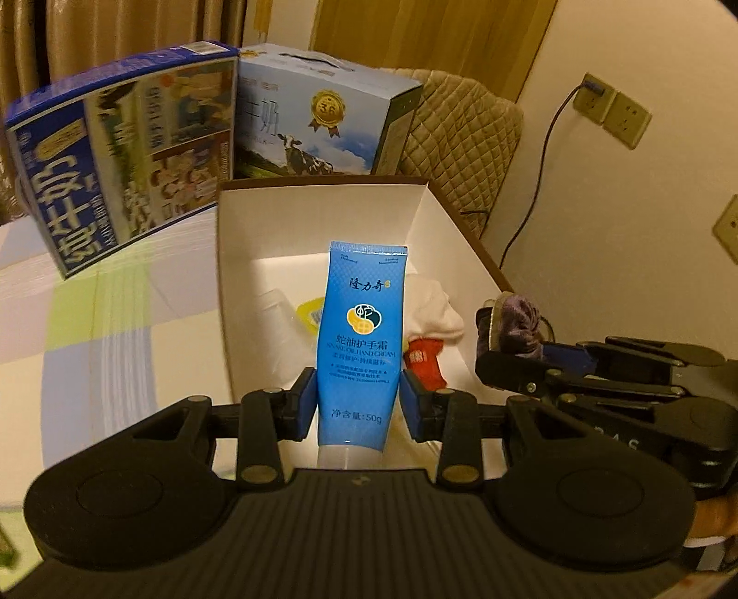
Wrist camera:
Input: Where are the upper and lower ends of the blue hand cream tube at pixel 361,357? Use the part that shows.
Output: 372,243 and 348,470
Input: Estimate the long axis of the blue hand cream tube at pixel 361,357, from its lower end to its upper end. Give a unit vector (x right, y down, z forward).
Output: [0.09, -0.86, 0.50]
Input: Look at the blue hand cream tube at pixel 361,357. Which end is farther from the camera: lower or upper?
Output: Upper
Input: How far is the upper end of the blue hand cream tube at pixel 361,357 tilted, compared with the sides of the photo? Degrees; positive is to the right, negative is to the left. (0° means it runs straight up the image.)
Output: 6
